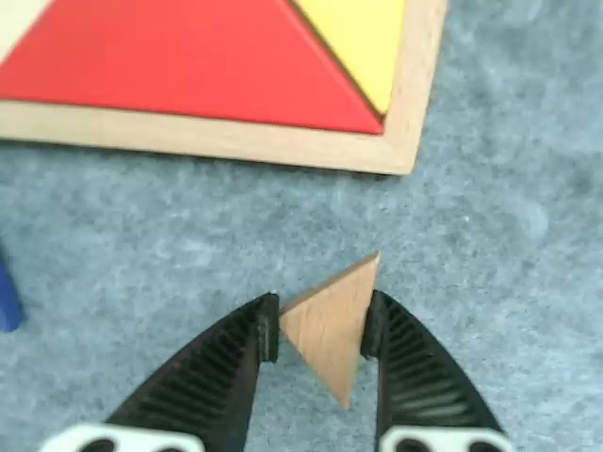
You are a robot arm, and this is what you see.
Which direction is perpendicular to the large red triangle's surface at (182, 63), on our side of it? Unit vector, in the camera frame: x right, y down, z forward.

(-0.01, 0.45, -0.89)

